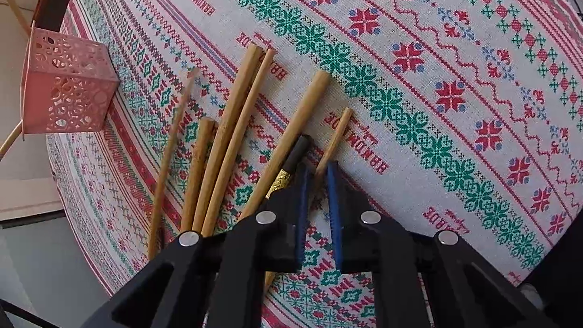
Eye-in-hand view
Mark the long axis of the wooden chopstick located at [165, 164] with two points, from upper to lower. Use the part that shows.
[194, 70] and [151, 260]

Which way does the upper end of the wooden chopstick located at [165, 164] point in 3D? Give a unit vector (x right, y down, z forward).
x=0.38, y=-0.88, z=-0.30

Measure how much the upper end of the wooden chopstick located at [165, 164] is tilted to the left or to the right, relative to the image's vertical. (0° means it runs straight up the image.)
13 deg right.

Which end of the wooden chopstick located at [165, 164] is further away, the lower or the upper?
Lower.

